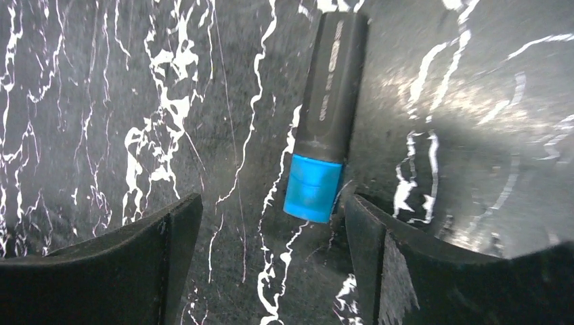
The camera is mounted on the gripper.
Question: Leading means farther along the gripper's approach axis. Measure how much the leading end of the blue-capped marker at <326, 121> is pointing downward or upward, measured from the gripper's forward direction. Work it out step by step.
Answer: Ends: upper <346, 11>; lower <307, 220>
Axis, lower to upper (right, down, forward): (0.17, -0.98, -0.11)
Fingers: (-0.01, -0.76, 0.65)
Result: up by 47 deg

